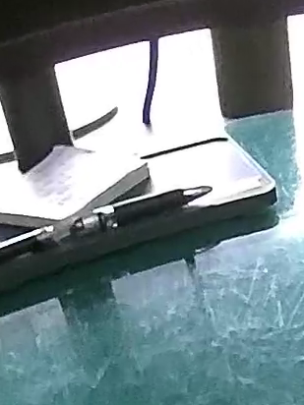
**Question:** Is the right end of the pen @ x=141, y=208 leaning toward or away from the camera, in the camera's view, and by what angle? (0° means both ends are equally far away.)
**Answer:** Away by 6 degrees.

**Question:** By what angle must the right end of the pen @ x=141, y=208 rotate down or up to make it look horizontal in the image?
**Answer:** Turn it down by 16 degrees.

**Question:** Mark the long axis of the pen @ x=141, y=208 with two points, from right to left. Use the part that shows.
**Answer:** x=212, y=189 and x=71, y=229

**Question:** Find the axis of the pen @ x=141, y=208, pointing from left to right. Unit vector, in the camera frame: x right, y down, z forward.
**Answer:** [0.96, -0.25, 0.12]

